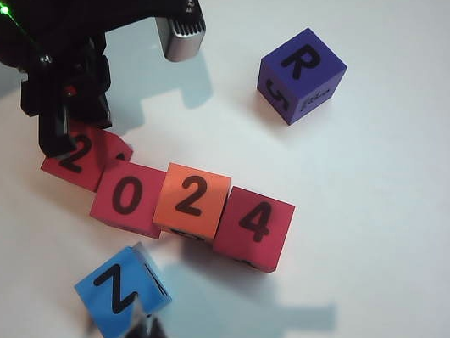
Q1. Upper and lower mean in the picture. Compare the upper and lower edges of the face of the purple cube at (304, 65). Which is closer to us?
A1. The lower edge

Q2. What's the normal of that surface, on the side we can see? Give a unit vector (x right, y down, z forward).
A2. (0.00, -0.30, -0.95)

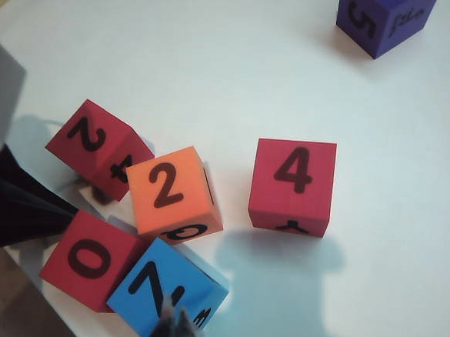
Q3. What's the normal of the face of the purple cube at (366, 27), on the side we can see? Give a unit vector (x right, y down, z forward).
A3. (-0.84, 0.53, -0.09)

